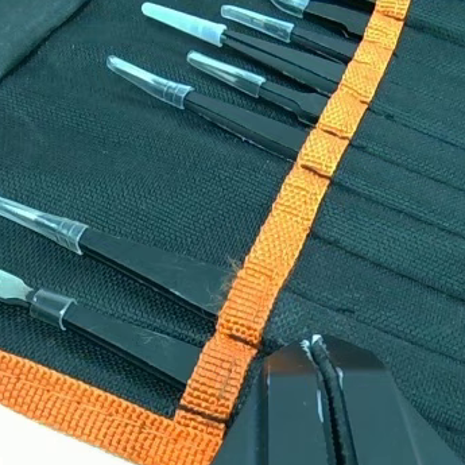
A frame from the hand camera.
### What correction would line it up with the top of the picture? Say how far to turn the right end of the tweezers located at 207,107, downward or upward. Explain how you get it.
Ends: right 301,147; left 106,65
Result: turn it 23 degrees up

